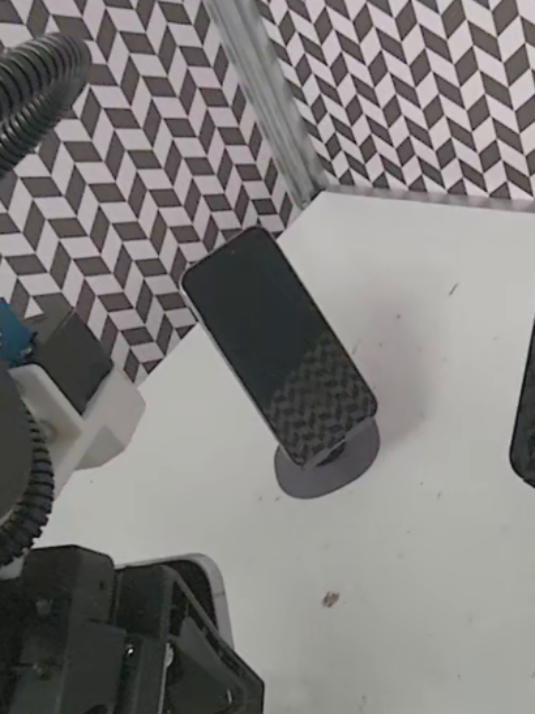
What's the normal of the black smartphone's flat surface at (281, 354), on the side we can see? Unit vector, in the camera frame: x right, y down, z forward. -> (0.24, -0.08, -0.97)
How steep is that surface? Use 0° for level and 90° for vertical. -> 60 deg
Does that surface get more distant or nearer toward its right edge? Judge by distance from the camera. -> More distant
